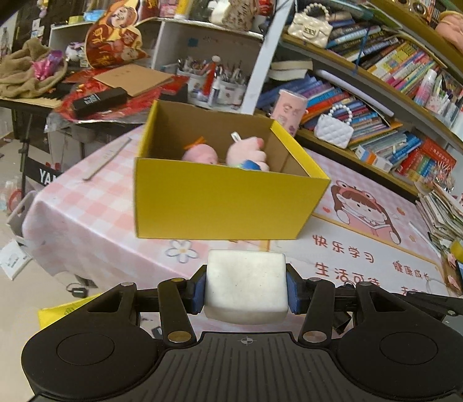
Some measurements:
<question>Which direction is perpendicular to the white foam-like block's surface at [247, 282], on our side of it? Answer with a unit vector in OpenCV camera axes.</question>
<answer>(-0.04, -0.64, -0.77)</answer>
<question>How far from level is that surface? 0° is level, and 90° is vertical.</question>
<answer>21°</answer>
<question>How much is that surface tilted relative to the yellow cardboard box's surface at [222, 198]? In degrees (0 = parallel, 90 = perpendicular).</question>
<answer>82°</answer>
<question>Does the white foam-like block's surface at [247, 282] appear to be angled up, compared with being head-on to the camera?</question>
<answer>yes</answer>
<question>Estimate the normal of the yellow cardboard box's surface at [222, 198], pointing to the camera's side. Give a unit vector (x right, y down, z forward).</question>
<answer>(0.20, 0.66, -0.73)</answer>
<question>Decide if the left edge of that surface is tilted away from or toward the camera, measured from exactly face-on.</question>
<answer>toward</answer>
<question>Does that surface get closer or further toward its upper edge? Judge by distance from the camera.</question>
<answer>closer</answer>
